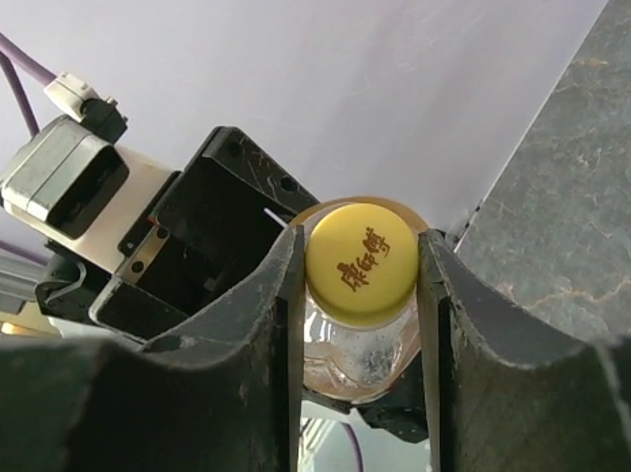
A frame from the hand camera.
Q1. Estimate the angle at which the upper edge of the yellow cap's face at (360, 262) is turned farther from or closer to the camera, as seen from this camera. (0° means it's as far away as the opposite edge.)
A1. Farther from the camera by 7 degrees

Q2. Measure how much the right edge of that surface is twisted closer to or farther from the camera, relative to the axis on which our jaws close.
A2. Farther from the camera by 2 degrees

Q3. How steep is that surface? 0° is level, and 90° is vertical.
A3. 70 degrees

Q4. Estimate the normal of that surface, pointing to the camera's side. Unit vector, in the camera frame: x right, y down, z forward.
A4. [-0.06, -0.17, -0.98]

